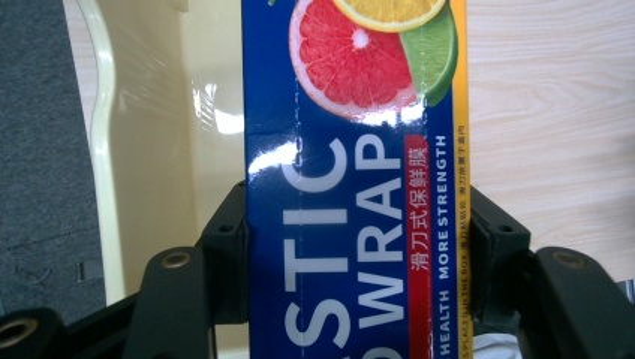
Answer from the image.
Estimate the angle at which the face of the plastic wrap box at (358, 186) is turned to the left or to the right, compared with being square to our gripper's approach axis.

right by 1°

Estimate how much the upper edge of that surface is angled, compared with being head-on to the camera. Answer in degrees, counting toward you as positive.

0

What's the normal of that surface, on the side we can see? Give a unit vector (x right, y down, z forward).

x=0.01, y=-0.02, z=-1.00

